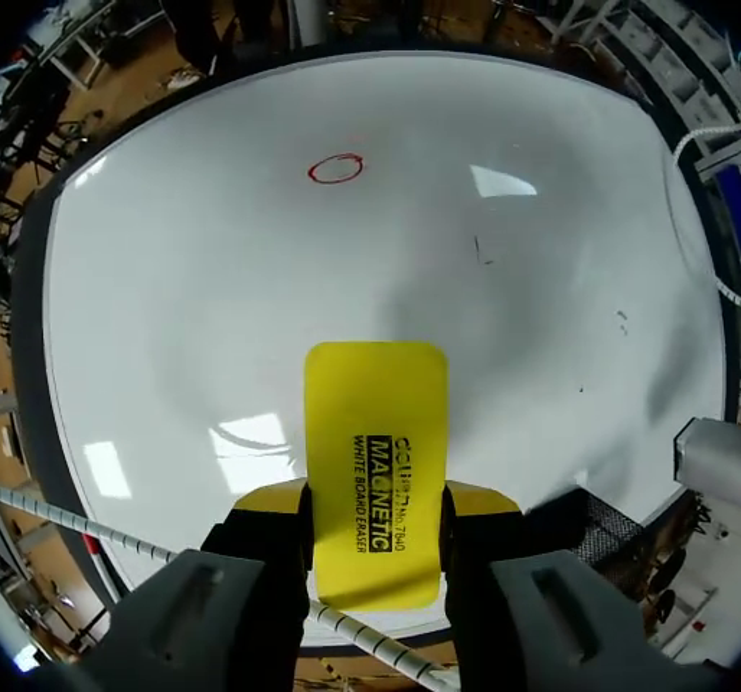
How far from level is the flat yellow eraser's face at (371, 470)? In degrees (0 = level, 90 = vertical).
8°.
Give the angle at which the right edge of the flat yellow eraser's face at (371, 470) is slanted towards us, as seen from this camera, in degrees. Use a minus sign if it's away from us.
1
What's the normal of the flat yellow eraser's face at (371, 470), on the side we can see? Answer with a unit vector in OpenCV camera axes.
x=-0.01, y=-0.15, z=-0.99
